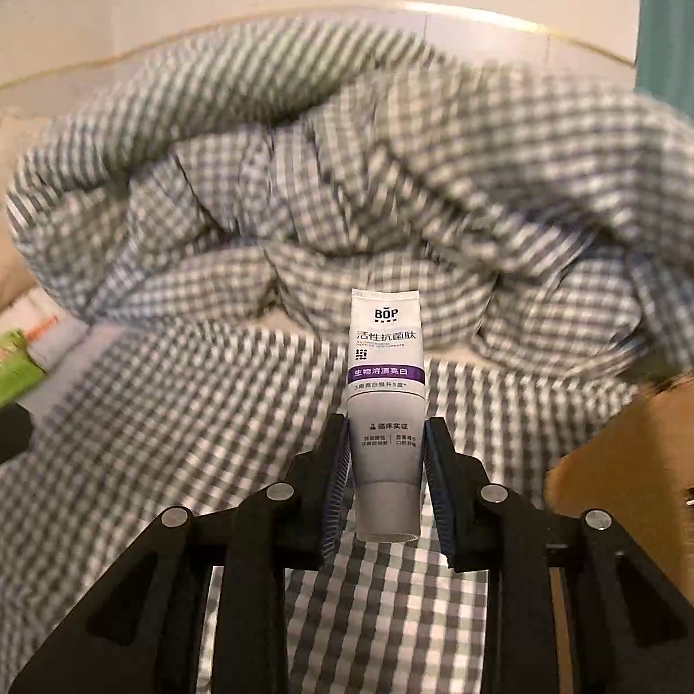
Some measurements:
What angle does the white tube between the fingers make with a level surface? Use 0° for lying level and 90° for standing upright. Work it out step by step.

Ends: upper (383, 289); lower (388, 541)
Axis, lower to upper (right, down, forward): x=0.04, y=-0.85, z=0.52
Up: x=0.00, y=-0.77, z=-0.64
Result: 19 deg

